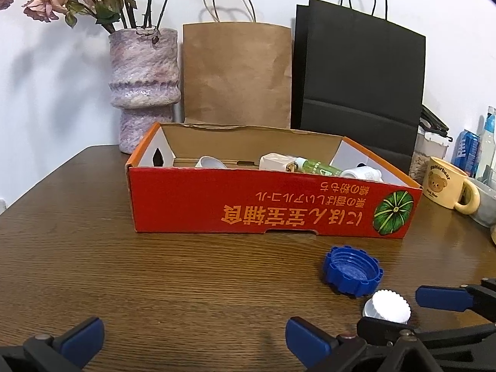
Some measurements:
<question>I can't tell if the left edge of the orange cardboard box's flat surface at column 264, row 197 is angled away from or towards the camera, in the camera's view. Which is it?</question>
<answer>Towards.</answer>
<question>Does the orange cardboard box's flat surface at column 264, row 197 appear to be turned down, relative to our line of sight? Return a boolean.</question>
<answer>True</answer>
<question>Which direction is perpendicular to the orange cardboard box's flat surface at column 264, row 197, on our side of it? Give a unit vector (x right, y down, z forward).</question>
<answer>[0.16, 0.44, -0.88]</answer>
